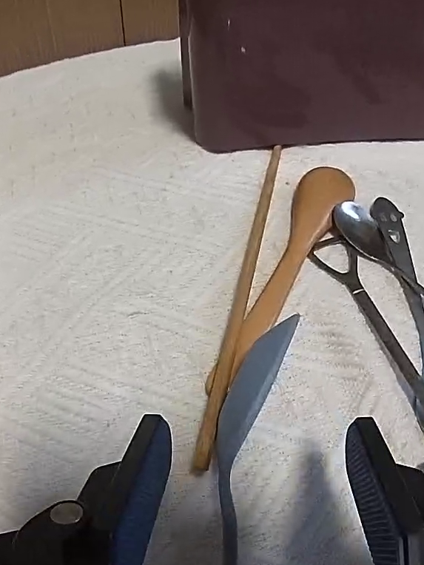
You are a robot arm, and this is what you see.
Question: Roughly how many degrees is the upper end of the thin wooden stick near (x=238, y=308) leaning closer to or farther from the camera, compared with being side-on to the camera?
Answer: farther from the camera by 40 degrees

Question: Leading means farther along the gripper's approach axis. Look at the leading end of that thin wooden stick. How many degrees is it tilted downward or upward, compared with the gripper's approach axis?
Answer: upward by 39 degrees

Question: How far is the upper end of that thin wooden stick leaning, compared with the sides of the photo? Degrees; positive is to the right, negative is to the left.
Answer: 14

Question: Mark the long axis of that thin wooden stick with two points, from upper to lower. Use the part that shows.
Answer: (x=278, y=145) and (x=199, y=471)

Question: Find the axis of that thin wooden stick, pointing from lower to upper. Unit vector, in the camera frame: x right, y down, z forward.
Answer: x=0.23, y=-0.77, z=0.60

